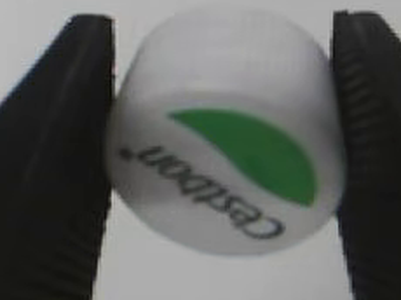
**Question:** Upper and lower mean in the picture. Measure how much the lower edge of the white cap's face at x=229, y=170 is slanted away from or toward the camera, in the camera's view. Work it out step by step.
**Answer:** Normal (right, down, forward): x=-0.14, y=0.68, z=-0.72
Result: 44 degrees away from the camera.

